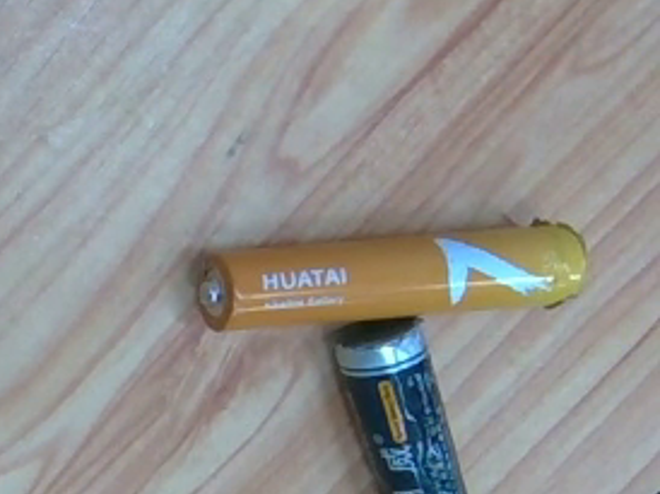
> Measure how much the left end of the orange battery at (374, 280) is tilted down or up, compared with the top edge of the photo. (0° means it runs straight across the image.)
6° down
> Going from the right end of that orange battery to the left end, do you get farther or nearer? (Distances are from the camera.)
nearer
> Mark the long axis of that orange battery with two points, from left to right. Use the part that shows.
(196, 297) and (588, 259)
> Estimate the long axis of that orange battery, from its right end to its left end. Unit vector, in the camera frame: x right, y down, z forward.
(-0.88, 0.06, -0.48)
